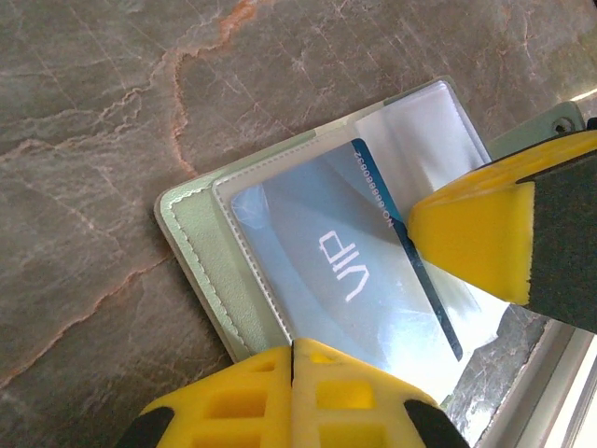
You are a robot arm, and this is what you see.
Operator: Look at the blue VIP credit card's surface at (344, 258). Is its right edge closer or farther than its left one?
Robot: farther
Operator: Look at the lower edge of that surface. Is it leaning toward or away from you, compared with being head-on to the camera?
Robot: toward
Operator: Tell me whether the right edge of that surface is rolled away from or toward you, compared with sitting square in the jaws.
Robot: away
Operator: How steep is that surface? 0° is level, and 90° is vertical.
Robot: 4 degrees
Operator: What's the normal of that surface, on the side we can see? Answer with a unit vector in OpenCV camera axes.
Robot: x=0.50, y=-0.20, z=-0.84
